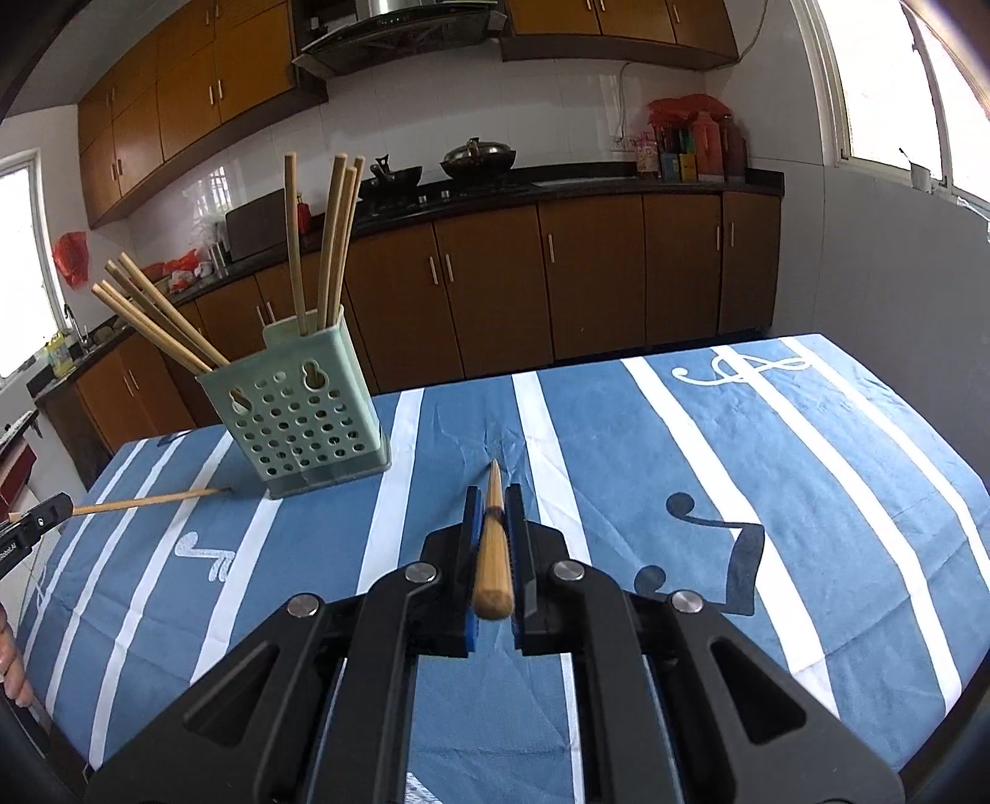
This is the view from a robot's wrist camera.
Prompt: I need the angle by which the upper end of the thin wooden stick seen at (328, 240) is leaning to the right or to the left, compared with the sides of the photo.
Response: 7 degrees to the right

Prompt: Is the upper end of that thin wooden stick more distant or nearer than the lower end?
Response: nearer

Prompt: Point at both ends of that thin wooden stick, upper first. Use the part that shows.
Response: (342, 153) and (321, 329)

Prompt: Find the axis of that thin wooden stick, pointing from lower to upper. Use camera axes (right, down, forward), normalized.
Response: (0.33, -0.64, -0.70)

